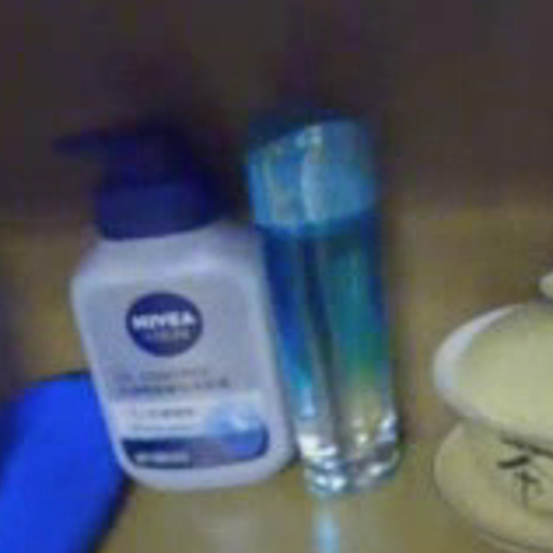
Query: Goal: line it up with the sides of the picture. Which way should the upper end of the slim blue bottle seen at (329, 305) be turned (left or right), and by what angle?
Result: turn it right by 8°
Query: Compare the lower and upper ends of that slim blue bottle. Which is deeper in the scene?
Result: lower
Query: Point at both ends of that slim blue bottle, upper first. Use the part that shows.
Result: (305, 119) and (355, 493)
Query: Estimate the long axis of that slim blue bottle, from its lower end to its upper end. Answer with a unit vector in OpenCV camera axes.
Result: x=-0.13, y=-0.88, z=-0.46
